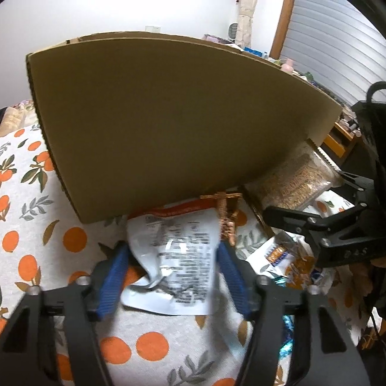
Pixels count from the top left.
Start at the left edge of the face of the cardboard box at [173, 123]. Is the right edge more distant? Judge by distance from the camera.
Yes.
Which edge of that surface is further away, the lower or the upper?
Lower.
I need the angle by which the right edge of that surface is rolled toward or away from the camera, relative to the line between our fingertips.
Away by 21°.
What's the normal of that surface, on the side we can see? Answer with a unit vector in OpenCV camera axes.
x=0.41, y=0.78, z=-0.46
